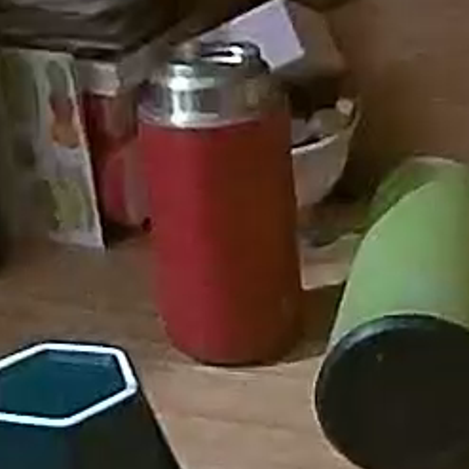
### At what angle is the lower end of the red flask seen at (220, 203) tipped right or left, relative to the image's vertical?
4° right.

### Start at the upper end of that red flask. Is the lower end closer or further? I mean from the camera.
Further.

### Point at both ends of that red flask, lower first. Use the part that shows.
(232, 365) and (208, 41)

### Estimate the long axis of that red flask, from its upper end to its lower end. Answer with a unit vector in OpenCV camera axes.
[0.07, 0.93, 0.36]

